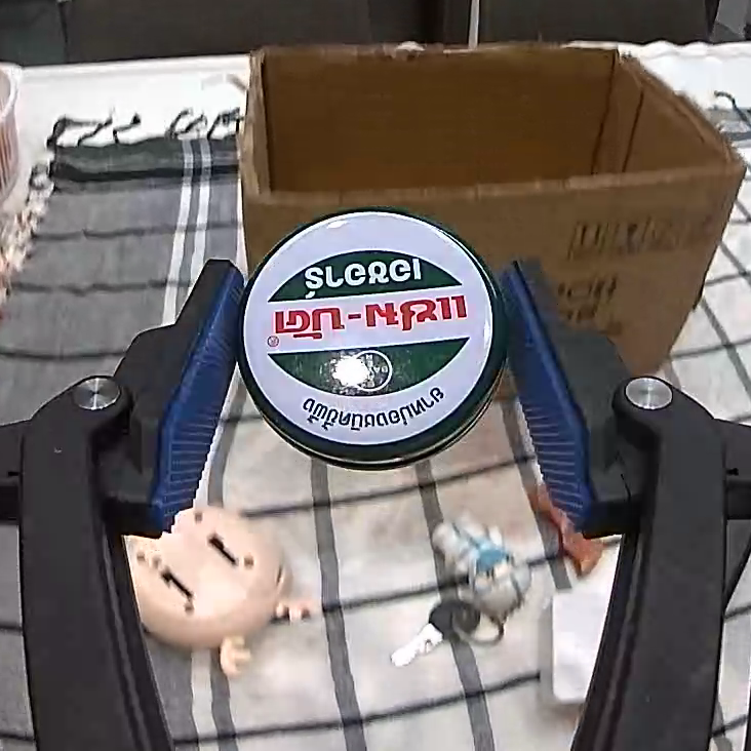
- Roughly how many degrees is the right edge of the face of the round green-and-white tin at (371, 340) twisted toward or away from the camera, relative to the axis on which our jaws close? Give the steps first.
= Normal (right, down, forward): [-0.08, -0.23, -0.97]
Line between the fingertips: [1.00, 0.00, 0.02]
Result: Toward by 6°
